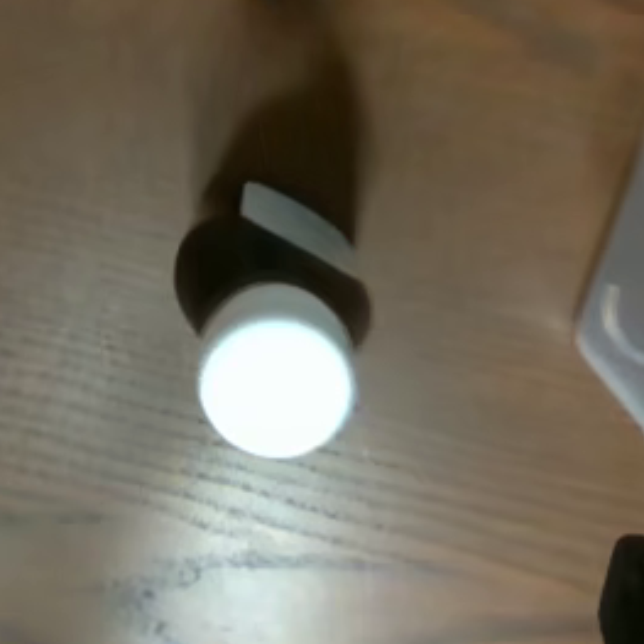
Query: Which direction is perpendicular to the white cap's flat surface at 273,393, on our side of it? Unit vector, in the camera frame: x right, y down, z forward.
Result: (0.07, 0.39, -0.92)
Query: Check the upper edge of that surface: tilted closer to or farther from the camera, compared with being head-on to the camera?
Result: Closer to the camera
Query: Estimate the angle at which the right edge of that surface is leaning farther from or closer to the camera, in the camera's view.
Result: 1 degree farther from the camera
